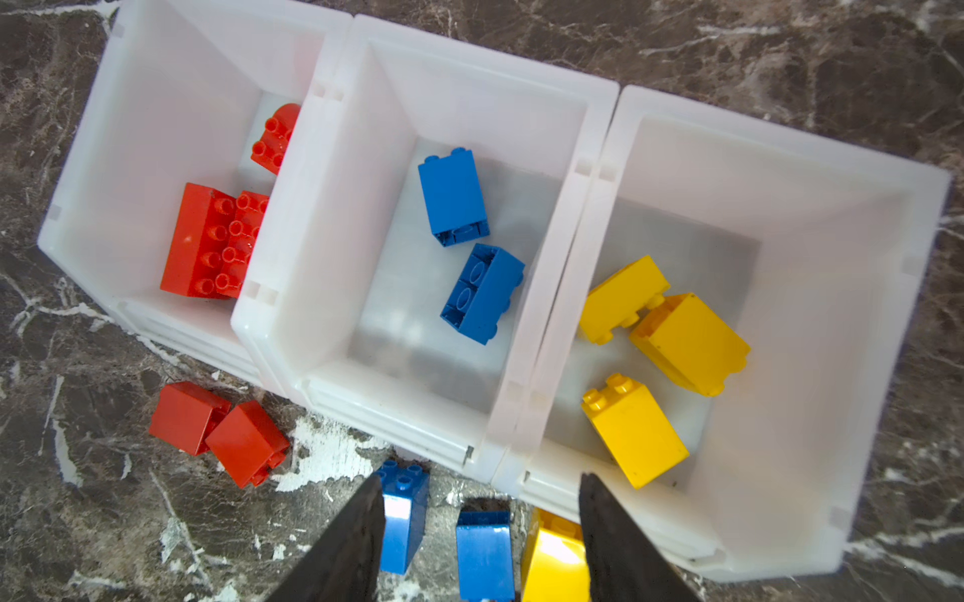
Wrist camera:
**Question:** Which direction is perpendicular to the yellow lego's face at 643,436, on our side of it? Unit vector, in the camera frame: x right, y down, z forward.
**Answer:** (-0.10, -0.06, -0.99)

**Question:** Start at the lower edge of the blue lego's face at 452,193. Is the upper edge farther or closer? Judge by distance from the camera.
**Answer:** farther

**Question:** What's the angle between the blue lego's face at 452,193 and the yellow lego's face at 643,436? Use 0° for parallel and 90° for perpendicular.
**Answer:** 1°

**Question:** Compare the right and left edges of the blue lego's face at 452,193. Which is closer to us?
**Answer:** the right edge

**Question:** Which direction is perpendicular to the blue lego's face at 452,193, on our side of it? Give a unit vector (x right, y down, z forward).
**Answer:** (-0.09, -0.07, -0.99)

